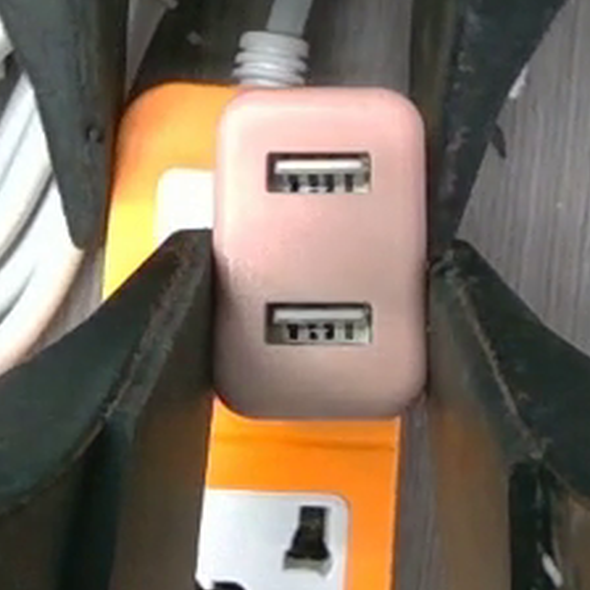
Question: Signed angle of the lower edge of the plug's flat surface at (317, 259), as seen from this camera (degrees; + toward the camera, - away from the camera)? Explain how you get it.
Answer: Normal (right, down, forward): x=-0.05, y=0.05, z=-1.00
Result: -1

